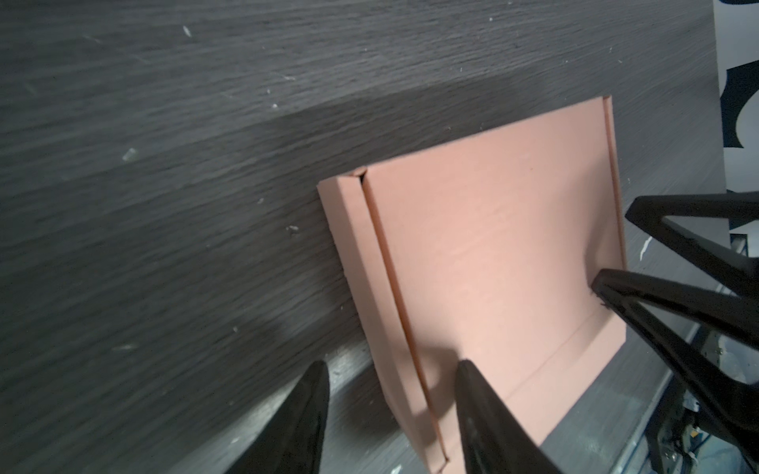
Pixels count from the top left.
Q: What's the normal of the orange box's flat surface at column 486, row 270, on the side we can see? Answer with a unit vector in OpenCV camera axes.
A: (0.44, 0.08, -0.90)
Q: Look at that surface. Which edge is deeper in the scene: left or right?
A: right
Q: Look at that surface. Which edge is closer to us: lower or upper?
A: upper
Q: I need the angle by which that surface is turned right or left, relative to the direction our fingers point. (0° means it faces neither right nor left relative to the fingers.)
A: 29 degrees right
